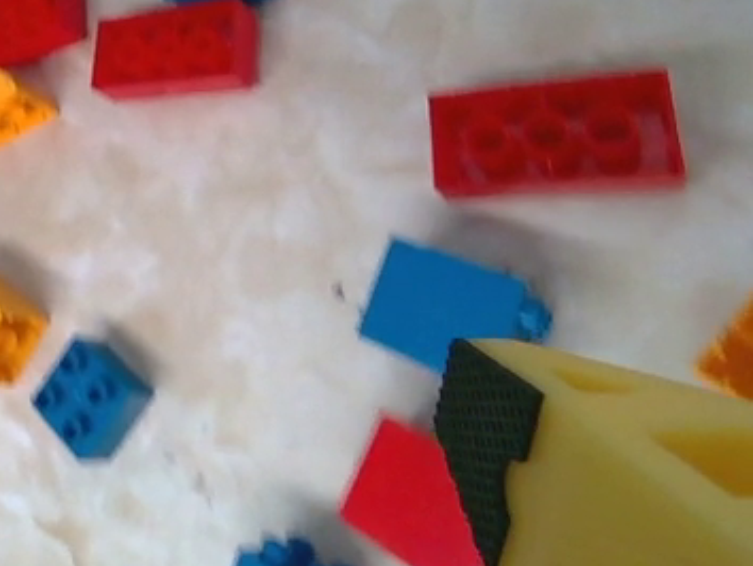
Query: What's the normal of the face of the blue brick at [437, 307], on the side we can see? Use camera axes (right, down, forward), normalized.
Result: [-0.27, -0.13, -0.95]
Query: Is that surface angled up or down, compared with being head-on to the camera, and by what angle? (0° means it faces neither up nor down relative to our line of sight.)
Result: 7 degrees up
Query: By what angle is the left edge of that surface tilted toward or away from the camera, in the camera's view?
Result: 12 degrees away
